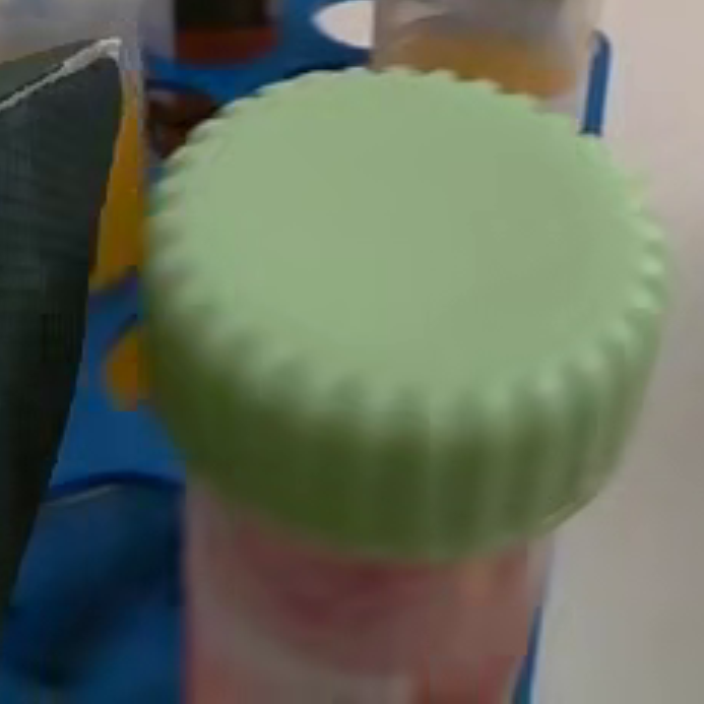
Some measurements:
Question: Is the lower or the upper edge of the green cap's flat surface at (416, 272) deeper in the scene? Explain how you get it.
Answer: Normal (right, down, forward): [0.10, -0.69, -0.72]
Result: Upper.

